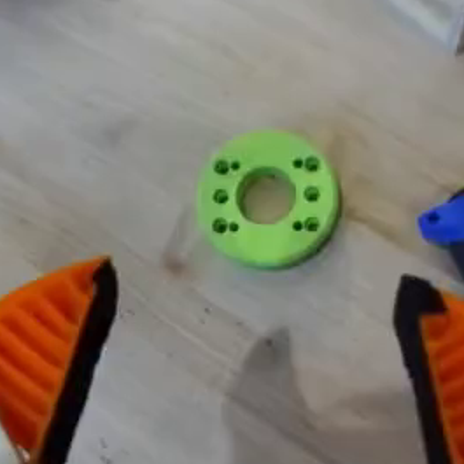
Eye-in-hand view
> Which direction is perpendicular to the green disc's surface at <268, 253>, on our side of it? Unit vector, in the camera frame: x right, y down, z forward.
(-0.20, -0.22, -0.95)
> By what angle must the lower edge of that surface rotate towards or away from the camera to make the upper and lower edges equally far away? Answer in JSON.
{"turn": "away", "degrees": 11}
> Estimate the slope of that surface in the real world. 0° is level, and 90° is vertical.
1 degree.
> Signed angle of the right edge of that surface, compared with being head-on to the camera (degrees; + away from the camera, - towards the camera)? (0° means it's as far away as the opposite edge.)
-8
